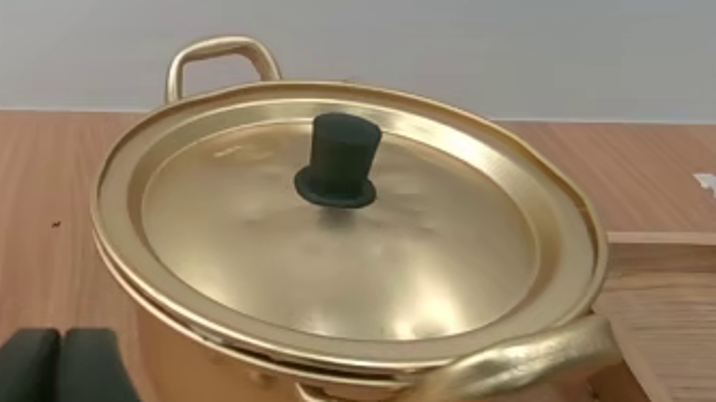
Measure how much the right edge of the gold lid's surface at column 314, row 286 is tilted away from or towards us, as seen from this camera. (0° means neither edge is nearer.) 10 degrees away
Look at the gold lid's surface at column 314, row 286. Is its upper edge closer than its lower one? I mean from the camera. no
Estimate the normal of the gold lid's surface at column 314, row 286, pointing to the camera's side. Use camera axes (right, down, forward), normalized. [0.13, -0.82, -0.55]
